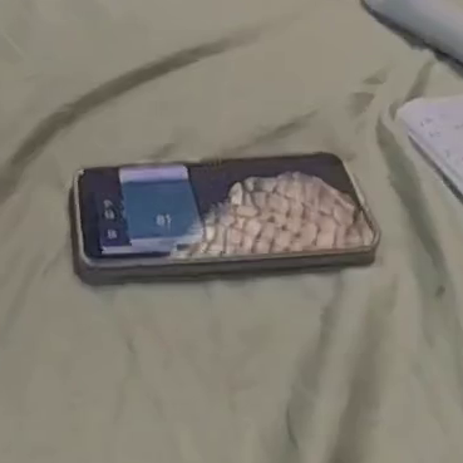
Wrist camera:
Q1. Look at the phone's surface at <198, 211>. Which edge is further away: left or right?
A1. right

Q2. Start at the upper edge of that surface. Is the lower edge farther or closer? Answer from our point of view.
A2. closer

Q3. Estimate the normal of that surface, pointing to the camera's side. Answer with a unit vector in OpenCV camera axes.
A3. x=0.16, y=-0.74, z=-0.66

